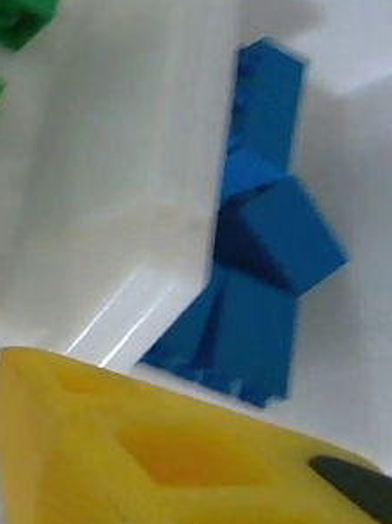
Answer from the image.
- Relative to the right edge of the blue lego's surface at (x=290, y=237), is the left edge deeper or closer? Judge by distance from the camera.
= closer
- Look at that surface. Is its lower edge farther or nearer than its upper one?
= nearer
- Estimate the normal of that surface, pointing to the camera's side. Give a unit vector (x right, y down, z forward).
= [0.64, -0.13, -0.76]
